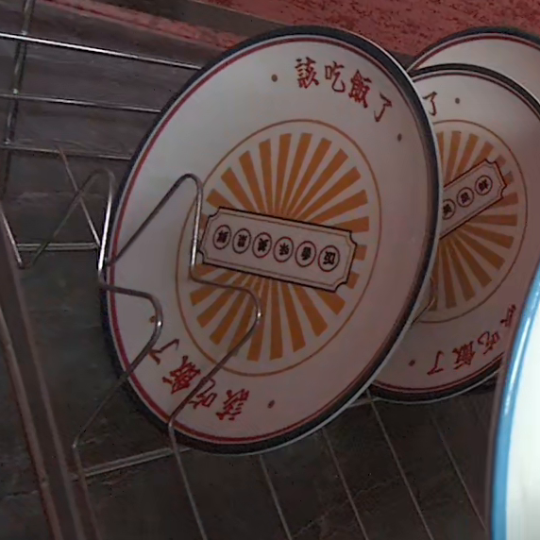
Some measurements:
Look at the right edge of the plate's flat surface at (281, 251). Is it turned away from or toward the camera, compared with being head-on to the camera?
toward
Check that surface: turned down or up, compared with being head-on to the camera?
up
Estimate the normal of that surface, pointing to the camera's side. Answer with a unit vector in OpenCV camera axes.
[-0.72, -0.17, -0.68]
